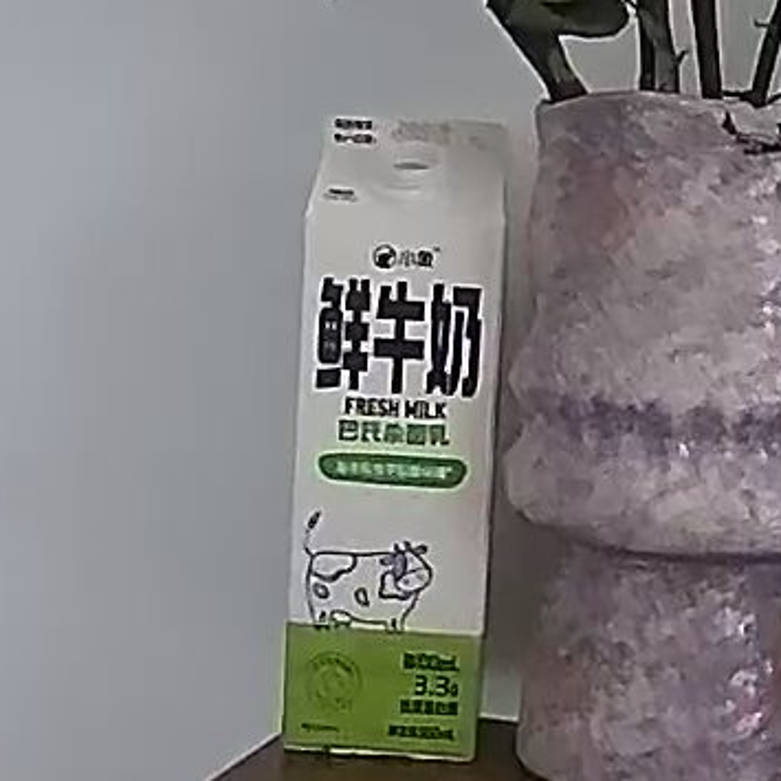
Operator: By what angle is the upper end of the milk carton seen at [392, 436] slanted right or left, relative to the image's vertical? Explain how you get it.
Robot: Ends: upper [412, 115]; lower [372, 756]
Result: Right by 4 deg.
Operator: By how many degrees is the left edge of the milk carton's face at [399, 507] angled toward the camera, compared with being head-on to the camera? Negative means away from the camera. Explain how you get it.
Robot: Normal (right, down, forward): [-0.09, 0.07, -0.99]
Result: -5
